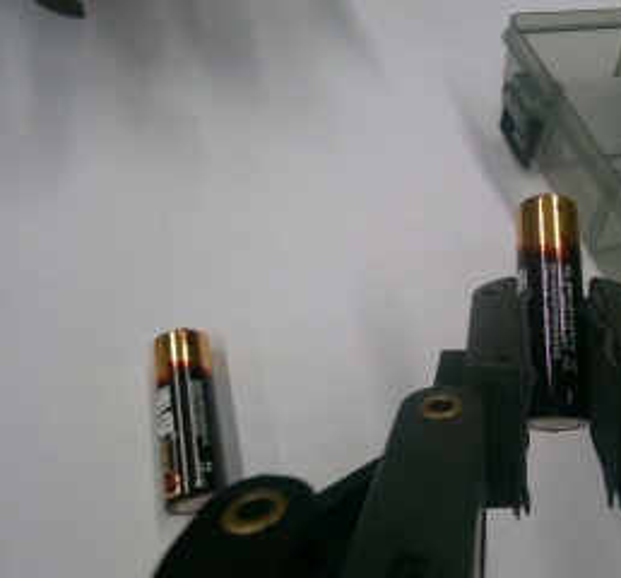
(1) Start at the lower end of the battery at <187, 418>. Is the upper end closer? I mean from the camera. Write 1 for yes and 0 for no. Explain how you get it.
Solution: Ends: upper <180, 328>; lower <195, 511>
Axis, lower to upper (right, down, forward): x=-0.18, y=-0.77, z=0.61
Result: 0
